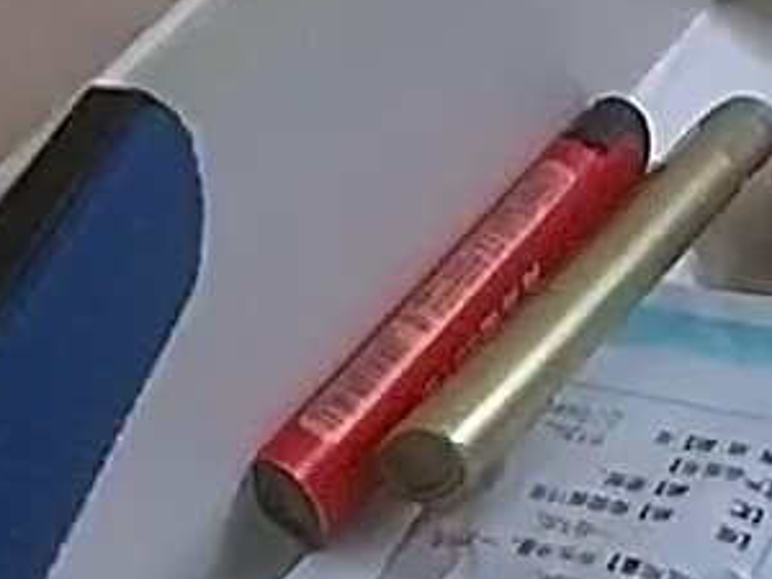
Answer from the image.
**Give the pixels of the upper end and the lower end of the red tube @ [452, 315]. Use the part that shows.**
[643, 114] and [260, 510]

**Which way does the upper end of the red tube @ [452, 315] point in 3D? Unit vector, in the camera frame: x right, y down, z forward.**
x=0.64, y=-0.64, z=0.43

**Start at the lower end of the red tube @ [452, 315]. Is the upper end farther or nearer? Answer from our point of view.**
farther

